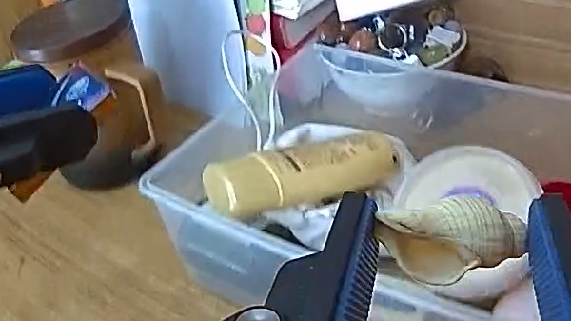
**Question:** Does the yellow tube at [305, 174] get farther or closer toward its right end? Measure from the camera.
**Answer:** farther

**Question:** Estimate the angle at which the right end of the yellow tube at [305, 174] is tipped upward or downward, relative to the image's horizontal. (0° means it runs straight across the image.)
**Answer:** up by 14 degrees

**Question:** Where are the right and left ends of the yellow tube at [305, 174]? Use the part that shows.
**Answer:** [405, 149] and [205, 198]

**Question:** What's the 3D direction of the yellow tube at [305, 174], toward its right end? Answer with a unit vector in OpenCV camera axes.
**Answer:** (0.88, -0.20, 0.43)

